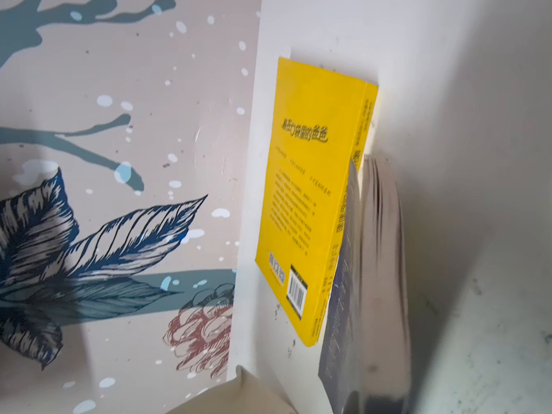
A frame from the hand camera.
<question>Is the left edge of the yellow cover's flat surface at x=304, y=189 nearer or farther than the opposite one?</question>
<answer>Farther.</answer>
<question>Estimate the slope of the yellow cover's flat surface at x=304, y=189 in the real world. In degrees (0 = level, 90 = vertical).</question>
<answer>3 degrees.</answer>
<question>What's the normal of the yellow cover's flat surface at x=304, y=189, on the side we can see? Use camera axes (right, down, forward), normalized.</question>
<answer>[-0.93, 0.01, -0.38]</answer>
